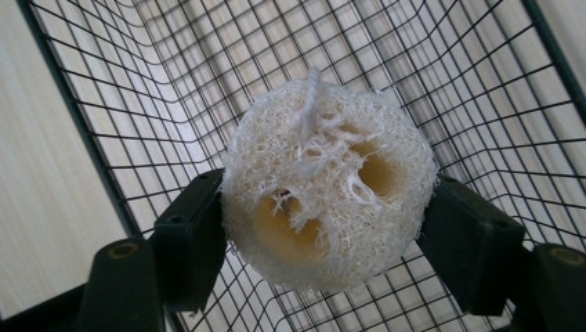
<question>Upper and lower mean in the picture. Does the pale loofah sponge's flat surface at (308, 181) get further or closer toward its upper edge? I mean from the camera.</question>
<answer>closer</answer>
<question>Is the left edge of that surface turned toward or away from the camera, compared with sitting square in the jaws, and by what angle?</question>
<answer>1 deg away</answer>
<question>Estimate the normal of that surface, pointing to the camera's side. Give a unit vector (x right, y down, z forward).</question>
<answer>[-0.01, 0.26, -0.96]</answer>
